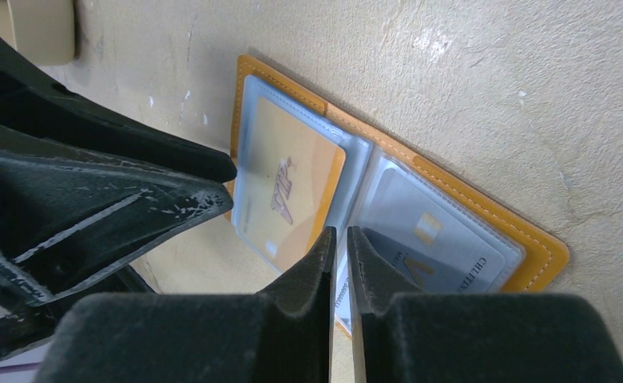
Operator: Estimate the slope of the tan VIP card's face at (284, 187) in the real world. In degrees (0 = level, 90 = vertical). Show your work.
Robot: Normal (right, down, forward): [-0.69, 0.24, -0.68]
Up: [-0.69, 0.28, -0.66]
Result: 3 degrees.
